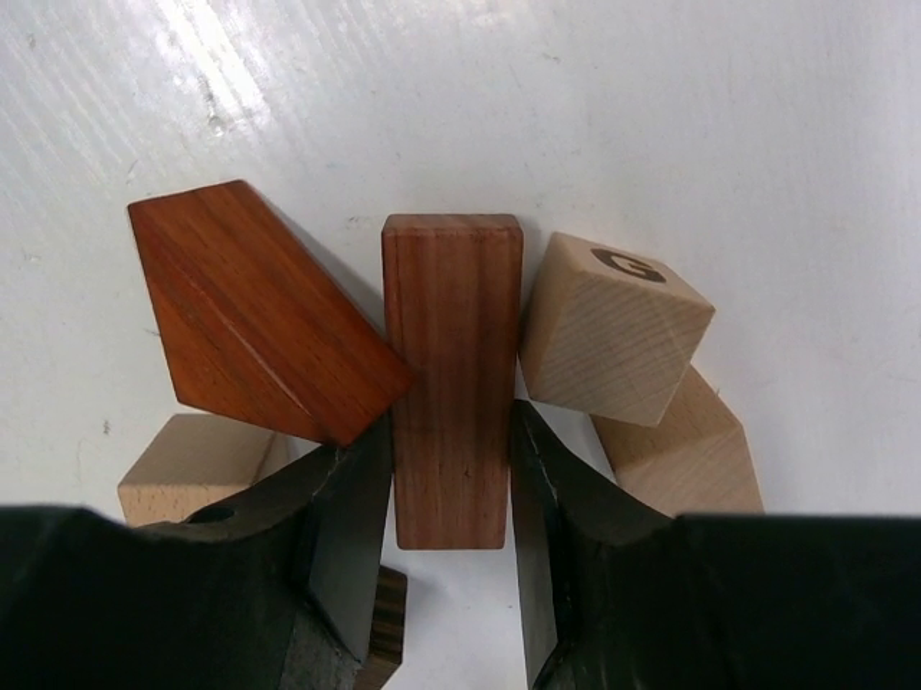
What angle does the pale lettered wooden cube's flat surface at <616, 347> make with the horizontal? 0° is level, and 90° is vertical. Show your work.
Normal (right, down, forward): x=0.02, y=0.42, z=-0.91
Up: x=0.03, y=0.44, z=-0.90
Result: 1°
